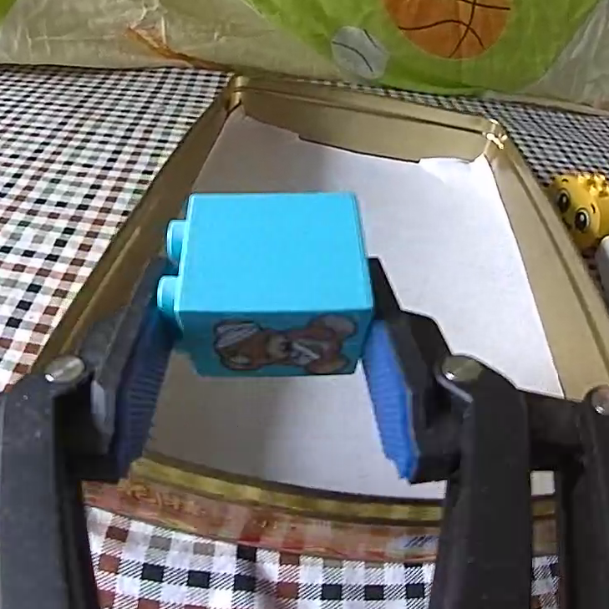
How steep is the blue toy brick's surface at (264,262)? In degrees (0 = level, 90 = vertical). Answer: 17 degrees.
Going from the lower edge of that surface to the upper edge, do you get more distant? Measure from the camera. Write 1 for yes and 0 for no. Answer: 1
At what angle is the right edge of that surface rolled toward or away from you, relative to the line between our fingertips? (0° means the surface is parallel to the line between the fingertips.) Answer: 3 degrees toward.
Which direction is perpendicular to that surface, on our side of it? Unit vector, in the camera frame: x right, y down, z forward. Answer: (0.02, -0.52, -0.86)
